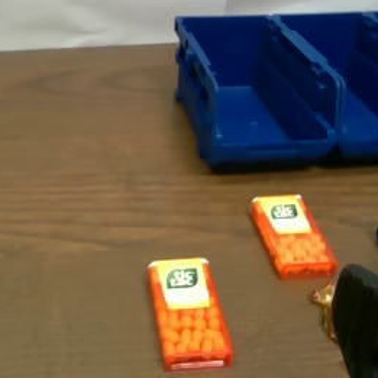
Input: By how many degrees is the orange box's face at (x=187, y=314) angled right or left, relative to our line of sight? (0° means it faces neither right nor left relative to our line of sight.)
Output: 7° right.
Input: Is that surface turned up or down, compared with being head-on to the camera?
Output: Up.
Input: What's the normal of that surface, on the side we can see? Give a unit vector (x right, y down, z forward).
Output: x=0.09, y=-0.72, z=-0.69
